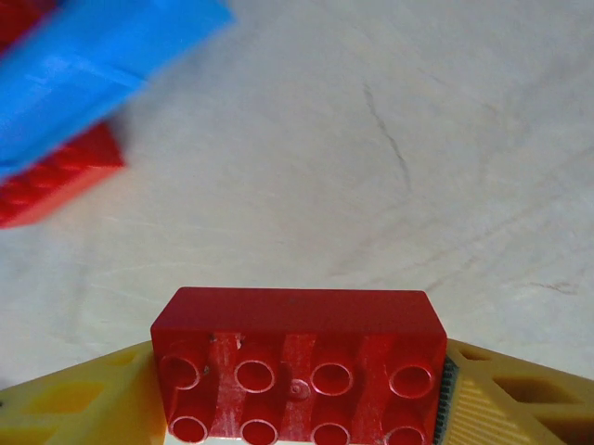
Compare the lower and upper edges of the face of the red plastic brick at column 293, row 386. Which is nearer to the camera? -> the upper edge
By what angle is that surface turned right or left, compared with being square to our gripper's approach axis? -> 4 degrees left
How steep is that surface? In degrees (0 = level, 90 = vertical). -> 6 degrees
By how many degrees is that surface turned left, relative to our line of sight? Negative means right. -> 5
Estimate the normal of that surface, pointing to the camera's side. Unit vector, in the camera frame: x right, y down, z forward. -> x=-0.06, y=0.20, z=-0.98
